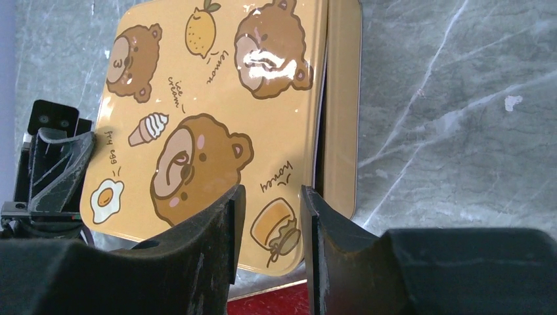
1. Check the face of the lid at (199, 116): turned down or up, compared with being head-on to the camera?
up
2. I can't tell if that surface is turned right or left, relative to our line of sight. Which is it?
left
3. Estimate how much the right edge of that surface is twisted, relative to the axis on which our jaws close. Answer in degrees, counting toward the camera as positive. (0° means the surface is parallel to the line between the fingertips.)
23
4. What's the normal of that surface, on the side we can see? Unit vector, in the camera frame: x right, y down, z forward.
x=-0.41, y=-0.09, z=-0.91
